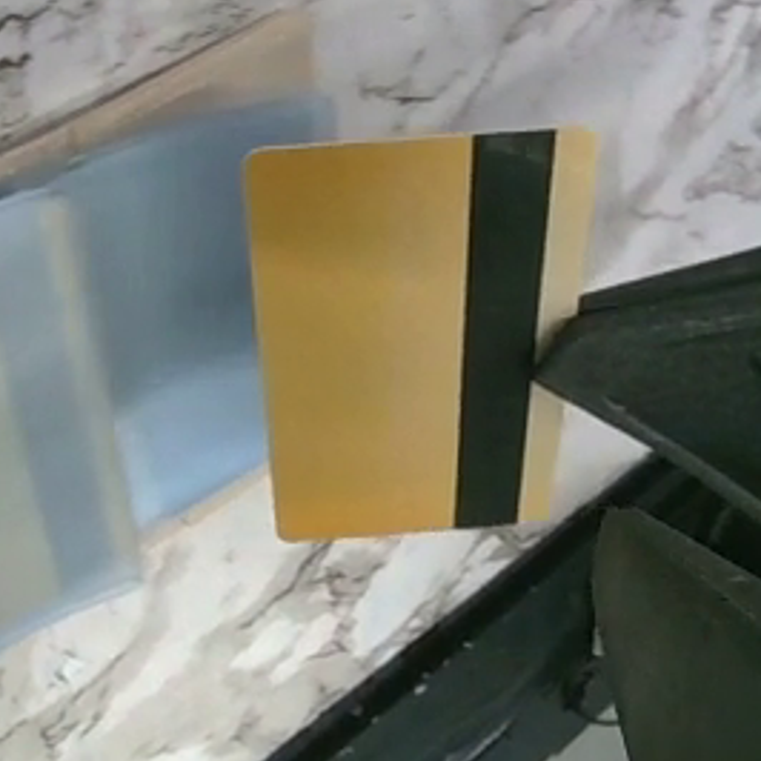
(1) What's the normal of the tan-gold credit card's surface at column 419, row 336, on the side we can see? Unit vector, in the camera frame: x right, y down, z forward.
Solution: [0.09, 0.59, -0.80]
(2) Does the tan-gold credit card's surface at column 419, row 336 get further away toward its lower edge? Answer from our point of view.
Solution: yes
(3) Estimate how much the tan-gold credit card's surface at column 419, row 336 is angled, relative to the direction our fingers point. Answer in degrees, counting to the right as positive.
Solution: 2
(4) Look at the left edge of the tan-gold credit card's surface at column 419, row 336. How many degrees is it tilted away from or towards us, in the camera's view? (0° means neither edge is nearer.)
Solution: 8° towards
